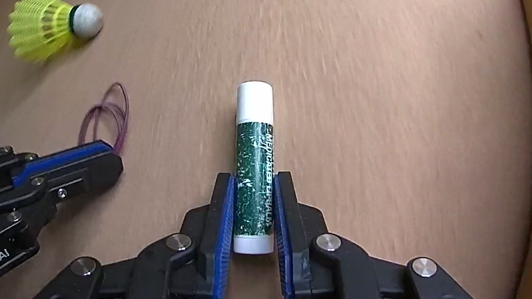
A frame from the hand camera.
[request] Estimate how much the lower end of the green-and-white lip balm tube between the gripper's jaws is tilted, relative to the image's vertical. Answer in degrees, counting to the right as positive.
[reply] 0
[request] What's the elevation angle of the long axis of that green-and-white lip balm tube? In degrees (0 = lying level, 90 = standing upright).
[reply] 2 deg
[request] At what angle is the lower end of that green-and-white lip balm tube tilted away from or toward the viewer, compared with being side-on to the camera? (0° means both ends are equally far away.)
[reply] Toward the viewer by 11 deg
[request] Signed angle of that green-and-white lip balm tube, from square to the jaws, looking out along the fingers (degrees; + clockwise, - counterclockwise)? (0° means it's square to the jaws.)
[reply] 0
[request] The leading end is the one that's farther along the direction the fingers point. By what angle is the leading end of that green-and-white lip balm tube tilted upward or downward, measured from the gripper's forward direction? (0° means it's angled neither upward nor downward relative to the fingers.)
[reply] Upward by 52 deg
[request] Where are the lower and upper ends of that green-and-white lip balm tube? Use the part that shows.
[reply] 254,255 and 254,80
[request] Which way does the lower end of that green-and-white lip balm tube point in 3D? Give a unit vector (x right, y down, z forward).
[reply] [0.01, 0.97, -0.24]
